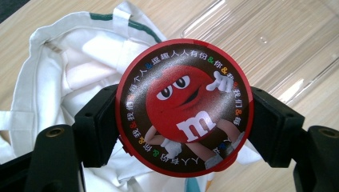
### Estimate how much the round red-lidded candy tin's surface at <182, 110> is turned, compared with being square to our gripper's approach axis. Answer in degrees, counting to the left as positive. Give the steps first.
Normal (right, down, forward): (-0.01, 0.00, -1.00)
Fingers: (0.00, -0.30, 0.95)
Result: 1

